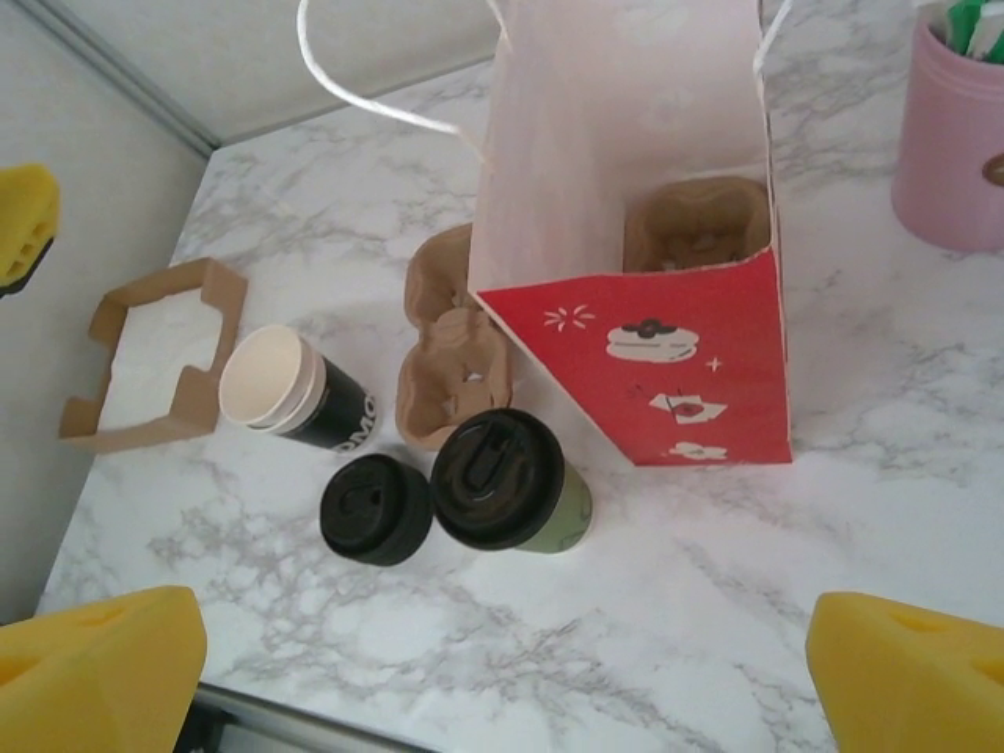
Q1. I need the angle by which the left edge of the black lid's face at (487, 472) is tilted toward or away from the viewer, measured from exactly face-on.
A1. away by 29°

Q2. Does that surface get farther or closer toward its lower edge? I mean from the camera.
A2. closer

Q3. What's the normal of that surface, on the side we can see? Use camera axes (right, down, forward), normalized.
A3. (-0.44, -0.37, -0.81)

